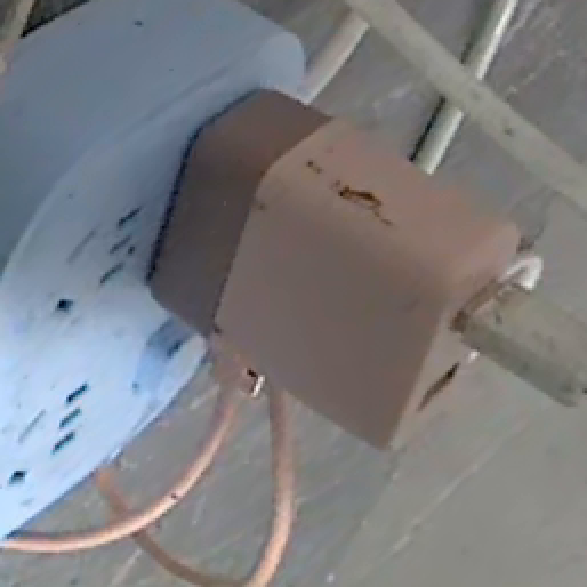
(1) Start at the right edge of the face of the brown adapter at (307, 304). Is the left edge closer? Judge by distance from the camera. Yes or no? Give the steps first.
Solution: Normal (right, down, forward): [-0.45, 0.34, -0.82]
Result: No.
